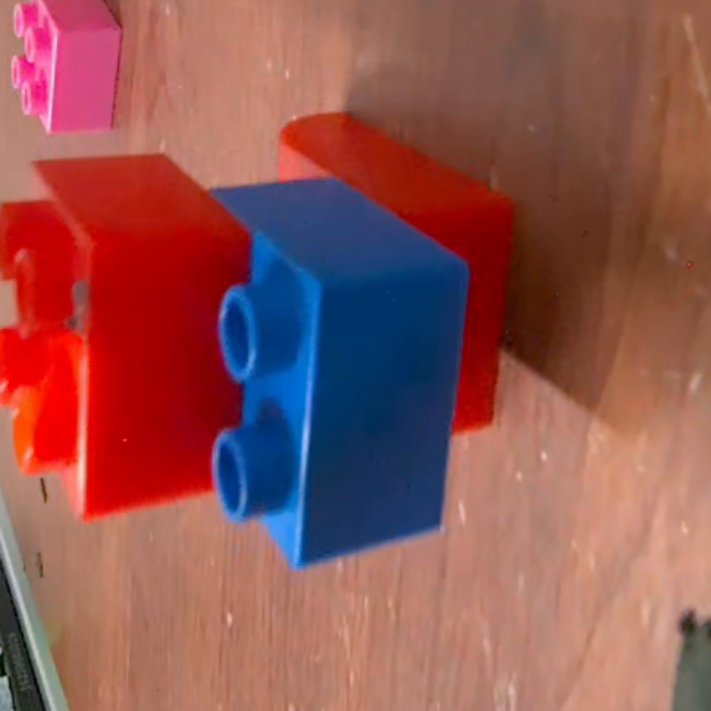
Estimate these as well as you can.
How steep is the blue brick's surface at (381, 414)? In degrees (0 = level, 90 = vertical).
85°

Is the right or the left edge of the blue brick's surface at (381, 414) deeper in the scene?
Right

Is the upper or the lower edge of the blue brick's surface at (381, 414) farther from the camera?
Lower

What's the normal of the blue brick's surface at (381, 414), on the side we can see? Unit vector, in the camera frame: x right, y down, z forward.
[0.43, 0.39, -0.81]

